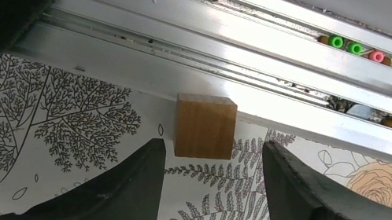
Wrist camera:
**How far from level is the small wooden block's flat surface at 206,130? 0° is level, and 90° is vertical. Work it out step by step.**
Normal (right, down, forward): (0.05, 0.21, -0.98)
Up: (0.08, 0.16, -0.98)
Result: 3°.

